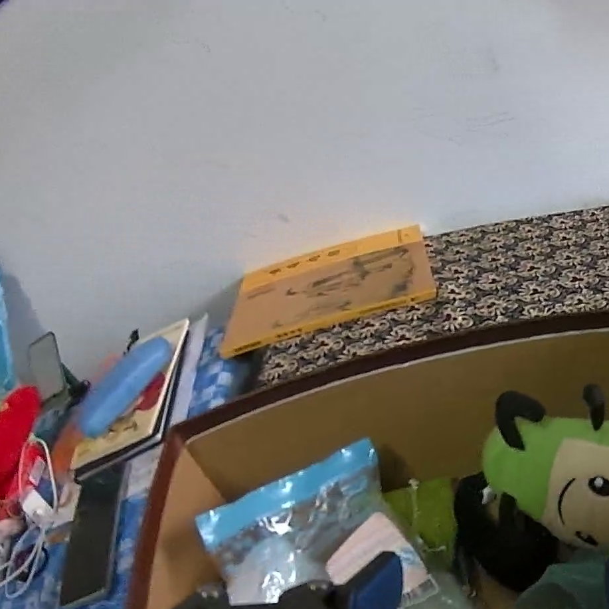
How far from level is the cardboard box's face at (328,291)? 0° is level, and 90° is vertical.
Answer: 3°
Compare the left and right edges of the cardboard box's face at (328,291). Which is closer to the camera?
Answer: right
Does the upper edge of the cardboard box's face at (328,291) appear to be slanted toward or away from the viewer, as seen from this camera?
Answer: away
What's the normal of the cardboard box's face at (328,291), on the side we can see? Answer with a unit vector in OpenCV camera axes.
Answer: x=-0.35, y=-0.79, z=-0.50
